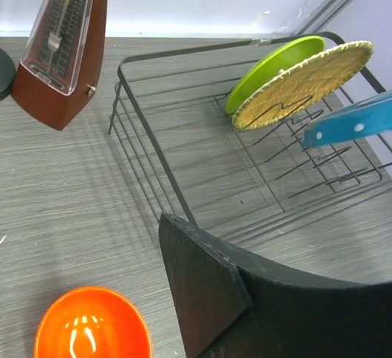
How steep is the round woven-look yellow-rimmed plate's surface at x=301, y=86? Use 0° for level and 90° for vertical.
89 deg.
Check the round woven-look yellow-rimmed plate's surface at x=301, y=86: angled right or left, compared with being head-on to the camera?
Right.
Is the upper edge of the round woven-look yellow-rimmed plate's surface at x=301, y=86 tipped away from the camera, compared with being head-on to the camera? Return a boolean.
False
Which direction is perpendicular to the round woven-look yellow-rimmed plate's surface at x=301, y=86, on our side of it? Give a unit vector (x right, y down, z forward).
[0.42, 0.88, -0.24]
